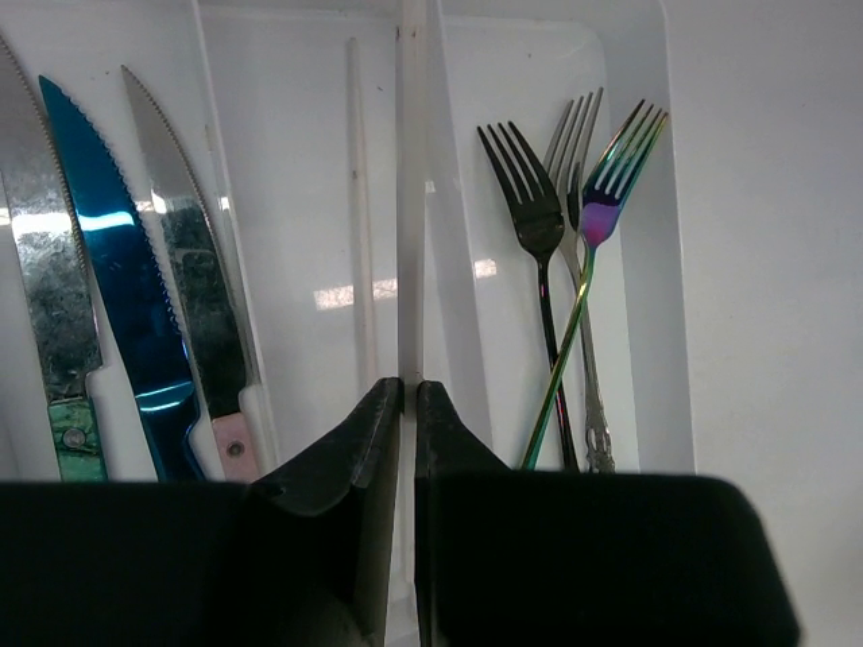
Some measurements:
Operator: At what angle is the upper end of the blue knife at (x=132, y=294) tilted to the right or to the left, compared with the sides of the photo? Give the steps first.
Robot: Ends: upper (x=62, y=76); lower (x=193, y=482)
Result: Left by 18°
